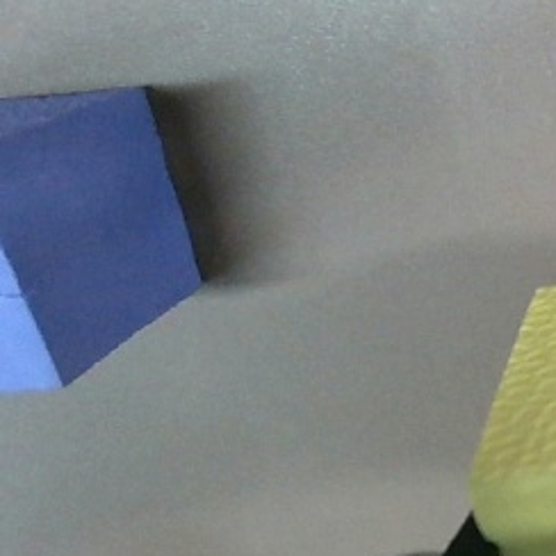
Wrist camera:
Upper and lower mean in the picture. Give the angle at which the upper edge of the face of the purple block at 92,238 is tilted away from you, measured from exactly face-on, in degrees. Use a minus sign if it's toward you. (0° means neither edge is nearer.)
5

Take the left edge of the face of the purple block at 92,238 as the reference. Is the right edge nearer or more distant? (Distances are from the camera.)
more distant

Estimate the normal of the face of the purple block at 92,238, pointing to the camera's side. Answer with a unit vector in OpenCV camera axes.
x=0.86, y=-0.05, z=-0.52

